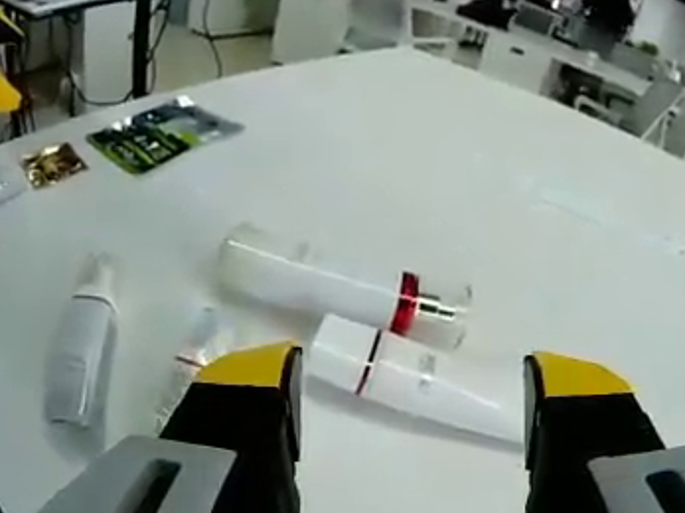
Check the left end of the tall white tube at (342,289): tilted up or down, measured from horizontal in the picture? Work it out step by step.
Ends: left (220,253); right (467,317)
Result: up
